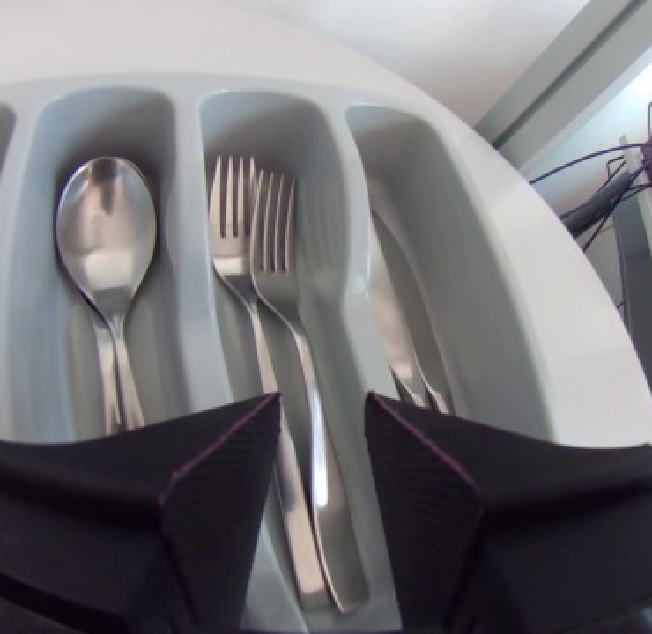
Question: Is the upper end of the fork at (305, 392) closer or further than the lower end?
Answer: further

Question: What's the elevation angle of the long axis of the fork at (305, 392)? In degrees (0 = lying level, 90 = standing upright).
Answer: 1 degree

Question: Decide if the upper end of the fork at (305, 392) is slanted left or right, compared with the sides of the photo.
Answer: left

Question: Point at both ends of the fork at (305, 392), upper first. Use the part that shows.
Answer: (260, 171) and (358, 608)

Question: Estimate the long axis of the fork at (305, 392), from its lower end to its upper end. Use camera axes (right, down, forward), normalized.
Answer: [-0.22, -0.93, 0.31]

